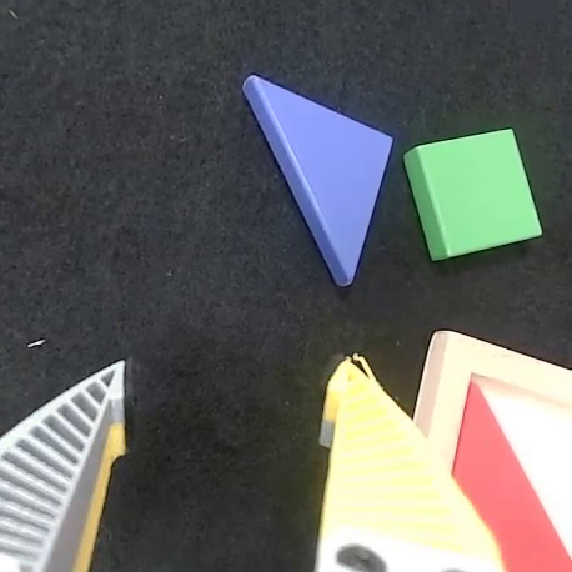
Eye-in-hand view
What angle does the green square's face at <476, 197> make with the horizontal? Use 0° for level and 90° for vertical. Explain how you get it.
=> Normal (right, down, forward): x=0.37, y=-0.10, z=-0.92
Up: x=0.40, y=-0.14, z=-0.91
Result: 3°.
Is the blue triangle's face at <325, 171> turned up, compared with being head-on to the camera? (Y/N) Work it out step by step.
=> Normal (right, down, forward): x=0.41, y=-0.15, z=-0.90
Result: Y
